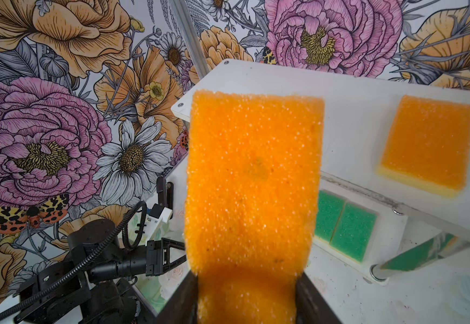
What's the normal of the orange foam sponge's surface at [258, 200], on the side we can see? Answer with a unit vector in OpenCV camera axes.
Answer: [-0.06, -0.08, -1.00]
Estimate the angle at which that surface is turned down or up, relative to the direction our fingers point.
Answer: Up by 28 degrees
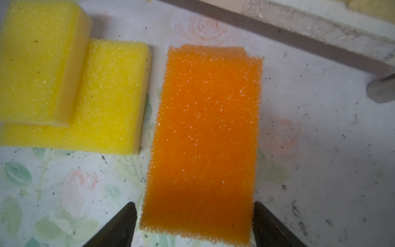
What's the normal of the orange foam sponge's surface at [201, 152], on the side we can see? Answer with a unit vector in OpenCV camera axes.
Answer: [-0.04, -0.21, -0.98]
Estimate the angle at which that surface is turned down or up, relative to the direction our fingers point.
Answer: Up by 36 degrees
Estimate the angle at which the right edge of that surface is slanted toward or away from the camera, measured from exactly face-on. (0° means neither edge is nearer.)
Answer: Toward by 1 degree
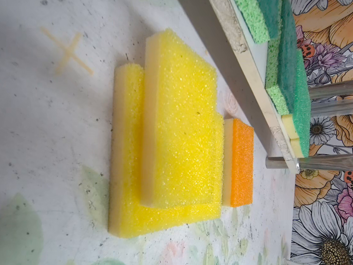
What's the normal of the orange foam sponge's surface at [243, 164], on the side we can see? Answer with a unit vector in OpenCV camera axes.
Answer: [0.75, -0.09, -0.66]
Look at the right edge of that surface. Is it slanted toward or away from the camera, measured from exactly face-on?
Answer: Away
